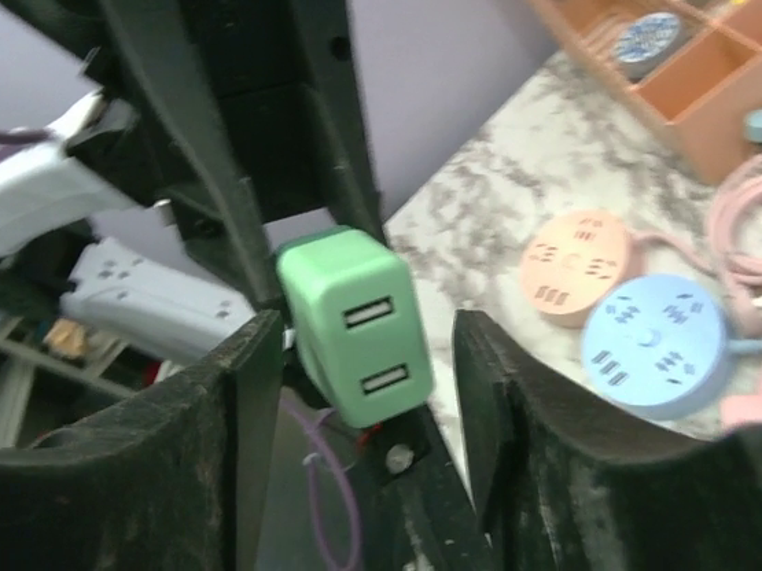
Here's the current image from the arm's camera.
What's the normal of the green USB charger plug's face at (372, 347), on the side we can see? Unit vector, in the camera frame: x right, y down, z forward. [0.23, 0.36, -0.90]
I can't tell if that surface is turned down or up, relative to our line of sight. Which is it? Down.
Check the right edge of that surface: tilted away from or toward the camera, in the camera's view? Away.
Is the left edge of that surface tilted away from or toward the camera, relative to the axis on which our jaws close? Toward.
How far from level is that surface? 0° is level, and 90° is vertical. 79 deg.
